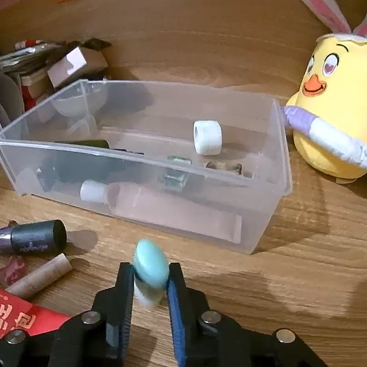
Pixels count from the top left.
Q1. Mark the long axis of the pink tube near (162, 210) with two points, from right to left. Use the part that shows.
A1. (242, 232) and (81, 188)

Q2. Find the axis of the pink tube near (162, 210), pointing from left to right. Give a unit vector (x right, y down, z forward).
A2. [0.96, 0.24, -0.14]

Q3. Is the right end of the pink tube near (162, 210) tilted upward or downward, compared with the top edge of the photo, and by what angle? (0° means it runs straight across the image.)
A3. Downward by 15°.

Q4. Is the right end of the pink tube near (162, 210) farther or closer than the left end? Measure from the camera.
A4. Closer.

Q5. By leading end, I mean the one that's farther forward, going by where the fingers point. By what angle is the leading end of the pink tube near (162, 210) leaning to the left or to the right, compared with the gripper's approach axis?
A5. To the left by 71°.

